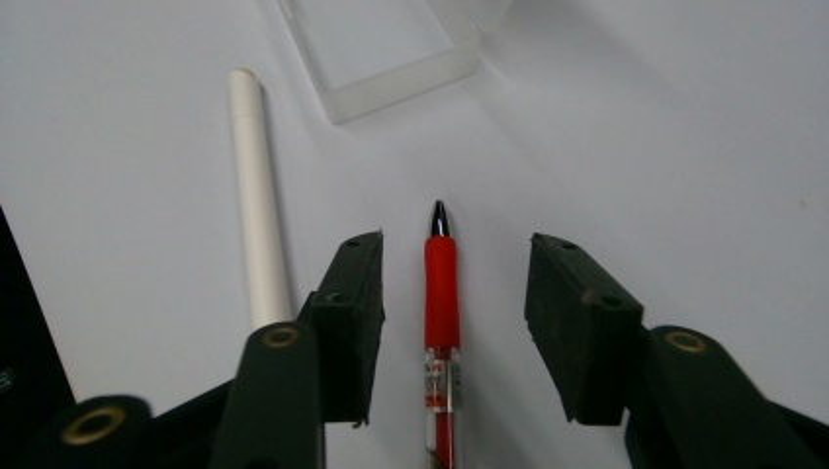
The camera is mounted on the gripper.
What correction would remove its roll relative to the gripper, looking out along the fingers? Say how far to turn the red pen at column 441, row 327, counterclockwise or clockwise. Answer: 0 deg
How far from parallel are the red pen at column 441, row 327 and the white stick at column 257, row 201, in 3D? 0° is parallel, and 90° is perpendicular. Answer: 13 deg
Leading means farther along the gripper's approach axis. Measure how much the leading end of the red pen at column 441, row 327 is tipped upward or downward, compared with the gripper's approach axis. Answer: 52 deg up
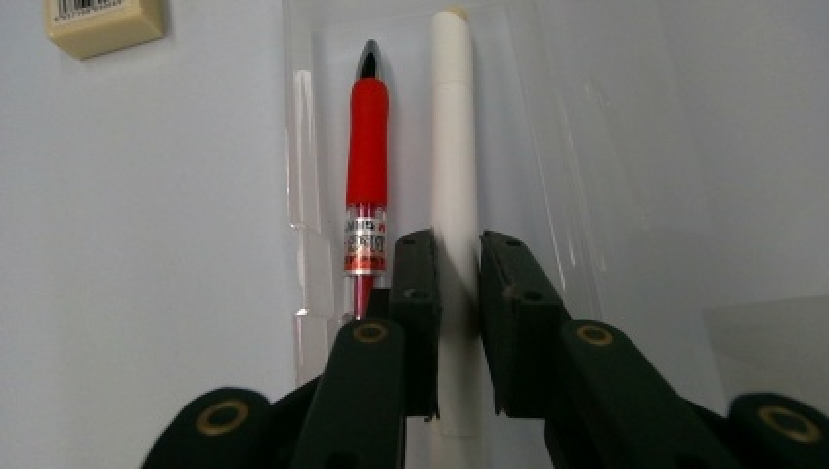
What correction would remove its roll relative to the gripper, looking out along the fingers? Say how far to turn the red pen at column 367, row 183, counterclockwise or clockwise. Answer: 0 deg
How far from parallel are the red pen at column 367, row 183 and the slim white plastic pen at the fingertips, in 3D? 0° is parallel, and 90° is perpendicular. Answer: 2 deg
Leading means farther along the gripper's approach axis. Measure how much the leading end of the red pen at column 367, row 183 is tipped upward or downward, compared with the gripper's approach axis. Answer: 59 deg up
